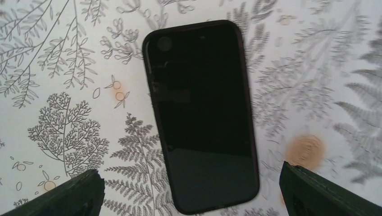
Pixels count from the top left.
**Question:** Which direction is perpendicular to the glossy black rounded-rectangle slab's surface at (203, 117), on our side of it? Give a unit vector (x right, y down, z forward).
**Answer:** (0.12, 0.16, -0.98)

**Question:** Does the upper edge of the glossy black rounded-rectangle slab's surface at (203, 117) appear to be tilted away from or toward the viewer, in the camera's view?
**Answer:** toward

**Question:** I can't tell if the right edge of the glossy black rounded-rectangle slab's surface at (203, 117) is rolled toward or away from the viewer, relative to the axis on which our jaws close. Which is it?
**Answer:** away

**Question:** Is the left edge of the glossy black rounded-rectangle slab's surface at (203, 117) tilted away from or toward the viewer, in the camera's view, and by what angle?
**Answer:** 11° toward

